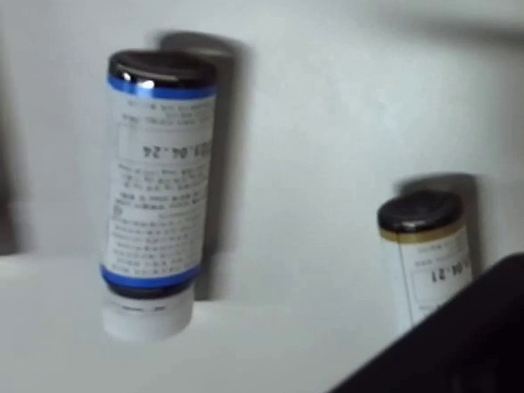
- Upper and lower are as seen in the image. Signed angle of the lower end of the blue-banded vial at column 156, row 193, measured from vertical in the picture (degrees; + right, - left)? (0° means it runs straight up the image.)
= -4
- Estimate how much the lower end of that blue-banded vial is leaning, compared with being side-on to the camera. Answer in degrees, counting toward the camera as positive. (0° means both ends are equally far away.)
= -25
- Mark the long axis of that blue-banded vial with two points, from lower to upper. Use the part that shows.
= column 146, row 341 and column 166, row 51
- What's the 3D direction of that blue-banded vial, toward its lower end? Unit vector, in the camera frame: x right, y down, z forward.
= (-0.09, 0.91, 0.41)
